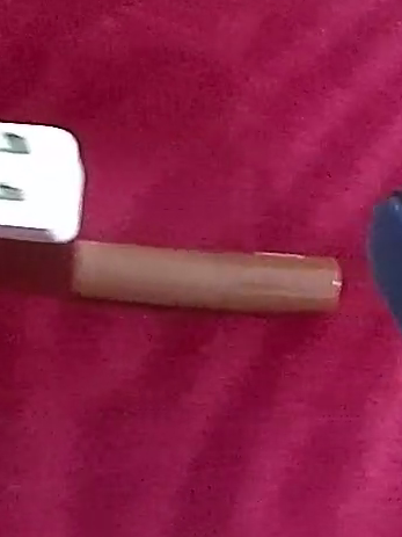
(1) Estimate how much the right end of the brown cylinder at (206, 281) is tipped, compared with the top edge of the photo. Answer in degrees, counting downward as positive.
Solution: 4
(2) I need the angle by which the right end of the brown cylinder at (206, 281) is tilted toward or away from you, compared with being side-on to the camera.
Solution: away from me by 6°
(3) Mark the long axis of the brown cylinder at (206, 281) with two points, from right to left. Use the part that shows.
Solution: (340, 287) and (71, 267)
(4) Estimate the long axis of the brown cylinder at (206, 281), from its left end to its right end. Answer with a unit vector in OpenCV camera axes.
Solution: x=0.99, y=0.09, z=0.10
